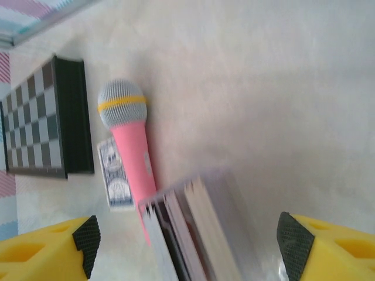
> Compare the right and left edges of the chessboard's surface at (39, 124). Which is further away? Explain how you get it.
Normal (right, down, forward): [-0.64, 0.06, -0.76]
Result: The left edge
